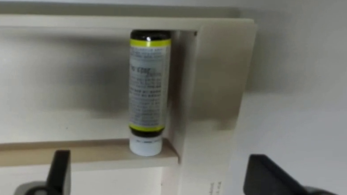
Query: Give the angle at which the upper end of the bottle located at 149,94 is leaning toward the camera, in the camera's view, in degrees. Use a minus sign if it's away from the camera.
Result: 20
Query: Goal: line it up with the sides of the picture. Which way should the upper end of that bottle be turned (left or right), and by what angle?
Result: turn it 4 deg left
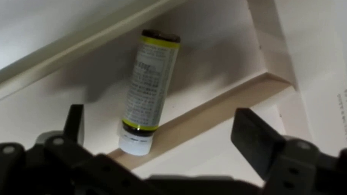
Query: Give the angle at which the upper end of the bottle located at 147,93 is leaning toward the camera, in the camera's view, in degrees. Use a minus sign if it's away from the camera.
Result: 16
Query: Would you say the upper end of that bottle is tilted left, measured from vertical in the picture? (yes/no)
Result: no
